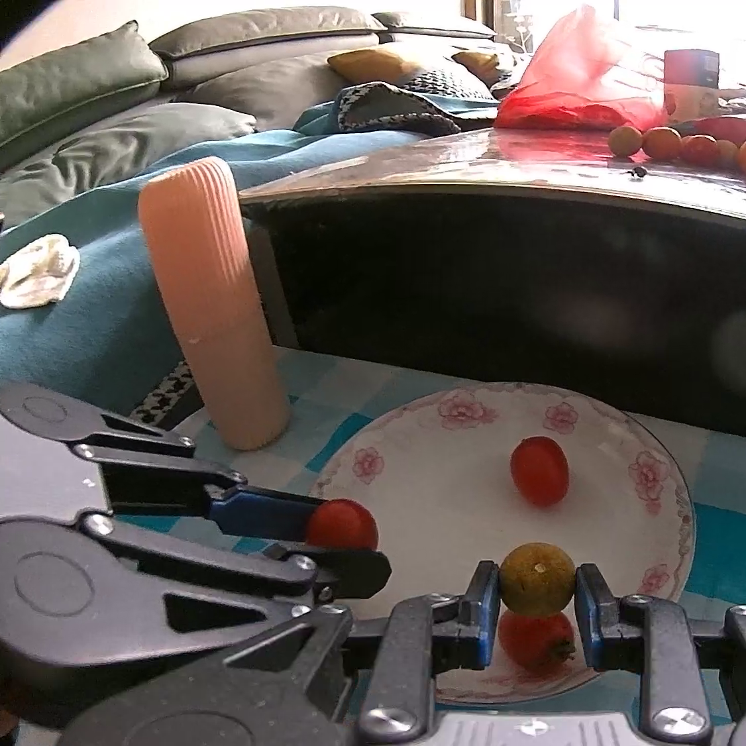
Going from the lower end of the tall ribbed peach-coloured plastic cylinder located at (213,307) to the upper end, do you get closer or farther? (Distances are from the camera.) Closer.
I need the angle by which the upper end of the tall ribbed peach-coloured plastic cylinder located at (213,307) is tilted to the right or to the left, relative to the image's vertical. 20° left.
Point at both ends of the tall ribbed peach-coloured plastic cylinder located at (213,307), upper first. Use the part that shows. (170,170) and (270,441)
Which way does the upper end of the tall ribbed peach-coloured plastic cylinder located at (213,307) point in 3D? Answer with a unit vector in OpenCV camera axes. x=-0.23, y=-0.81, z=-0.54
